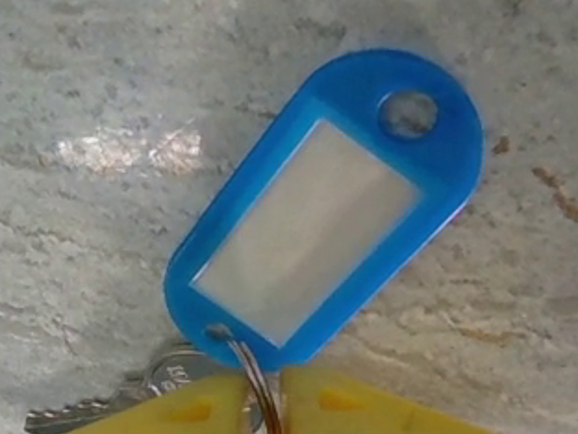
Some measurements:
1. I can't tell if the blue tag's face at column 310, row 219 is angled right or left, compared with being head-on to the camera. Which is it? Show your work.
Normal (right, down, forward): (-0.21, 0.49, -0.84)
Result: left
